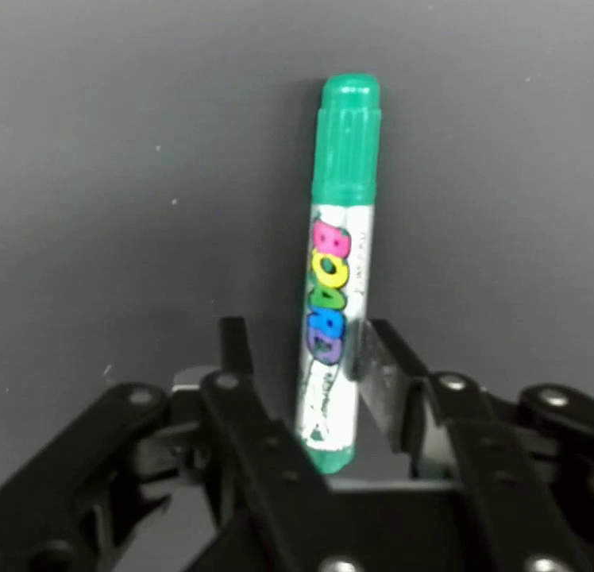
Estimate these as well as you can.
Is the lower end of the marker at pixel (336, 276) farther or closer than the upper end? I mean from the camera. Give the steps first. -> Ends: lower (319, 472); upper (354, 74)
Axis, upper to lower (right, down, forward): (-0.07, 0.97, 0.24)
Result: farther
